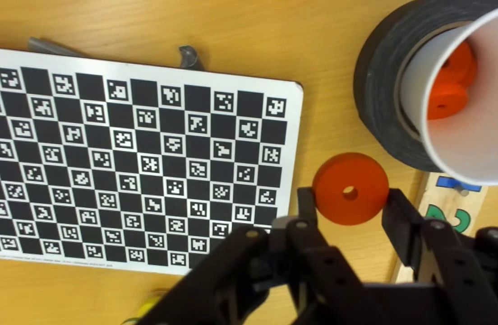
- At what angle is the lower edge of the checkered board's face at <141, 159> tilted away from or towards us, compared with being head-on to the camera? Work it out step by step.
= Normal (right, down, forward): x=-0.13, y=0.43, z=-0.90
Result: 27 degrees away
